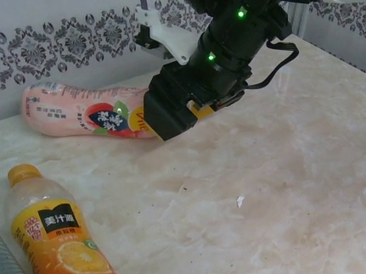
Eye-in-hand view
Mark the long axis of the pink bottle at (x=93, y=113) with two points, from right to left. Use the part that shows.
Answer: (x=155, y=116) and (x=21, y=109)
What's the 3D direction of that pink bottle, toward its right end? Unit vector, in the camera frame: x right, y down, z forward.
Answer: [0.98, 0.02, -0.20]
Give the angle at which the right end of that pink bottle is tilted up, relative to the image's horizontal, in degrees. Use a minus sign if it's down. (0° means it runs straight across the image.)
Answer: -3
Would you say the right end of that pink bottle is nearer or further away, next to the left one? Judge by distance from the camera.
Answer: Nearer.
